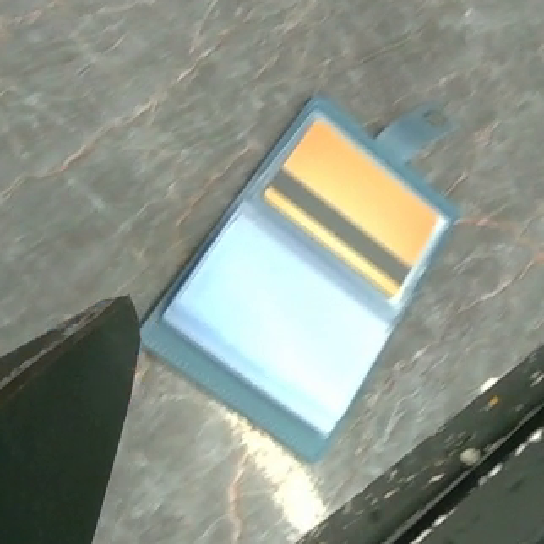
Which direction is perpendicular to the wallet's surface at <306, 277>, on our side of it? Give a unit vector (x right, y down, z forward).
[0.33, -0.19, -0.92]
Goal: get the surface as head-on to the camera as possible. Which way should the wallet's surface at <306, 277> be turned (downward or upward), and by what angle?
turn it downward by 12°
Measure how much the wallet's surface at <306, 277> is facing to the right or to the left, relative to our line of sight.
to the right by 22°
